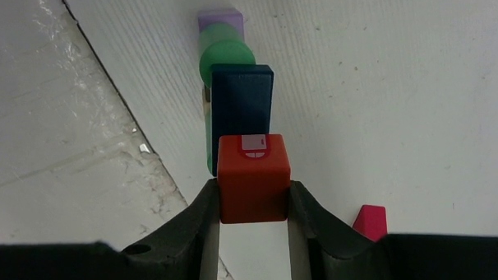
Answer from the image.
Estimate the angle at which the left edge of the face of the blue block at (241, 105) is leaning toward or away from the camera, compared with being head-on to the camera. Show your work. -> Normal (right, down, forward): x=0.14, y=0.46, z=-0.88
Result: toward by 8 degrees
